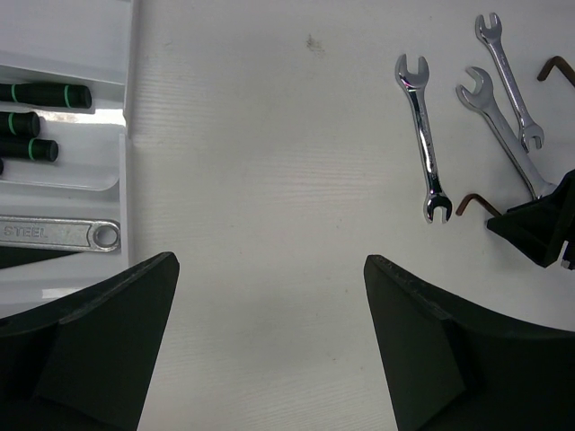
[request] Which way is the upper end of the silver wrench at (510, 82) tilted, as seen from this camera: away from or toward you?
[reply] toward
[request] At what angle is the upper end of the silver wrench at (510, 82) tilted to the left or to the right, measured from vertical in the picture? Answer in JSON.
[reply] {"direction": "left", "degrees": 22}
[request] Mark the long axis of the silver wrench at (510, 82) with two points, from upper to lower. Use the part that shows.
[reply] (482, 13) and (536, 149)
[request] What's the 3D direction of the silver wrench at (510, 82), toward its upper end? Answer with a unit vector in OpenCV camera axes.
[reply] [-0.51, -0.84, -0.21]
